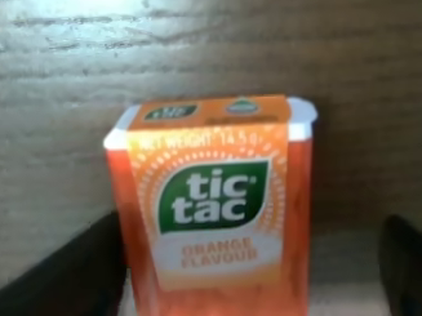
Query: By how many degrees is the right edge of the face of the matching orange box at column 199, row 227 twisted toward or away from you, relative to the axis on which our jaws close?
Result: 4 degrees away
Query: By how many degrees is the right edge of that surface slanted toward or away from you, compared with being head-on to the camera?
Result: 6 degrees toward
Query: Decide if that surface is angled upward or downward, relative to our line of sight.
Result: down
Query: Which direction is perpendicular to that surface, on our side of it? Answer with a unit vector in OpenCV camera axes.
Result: (-0.07, 0.42, -0.90)
